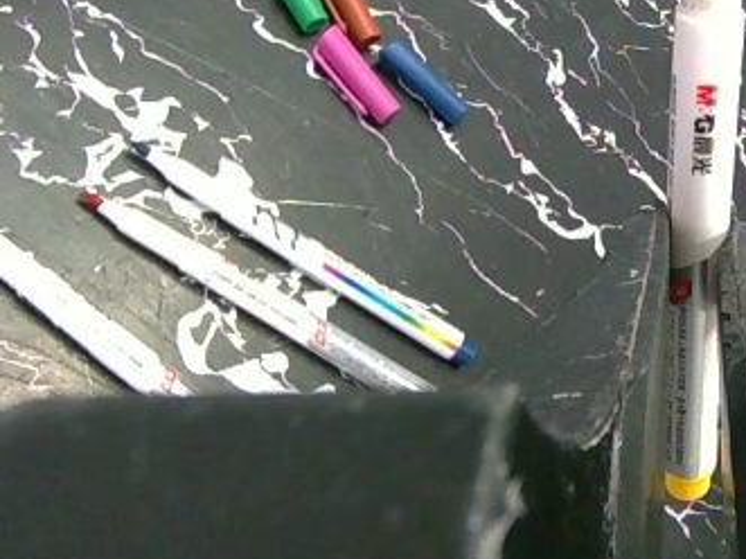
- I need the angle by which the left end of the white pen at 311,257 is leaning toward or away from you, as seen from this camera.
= toward me by 2 deg
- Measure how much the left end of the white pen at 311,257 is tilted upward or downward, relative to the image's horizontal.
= upward by 32 deg
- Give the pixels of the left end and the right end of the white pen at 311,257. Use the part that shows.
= 131,145 and 474,357
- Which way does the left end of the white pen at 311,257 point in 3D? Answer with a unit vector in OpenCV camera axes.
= [-0.83, -0.55, -0.10]
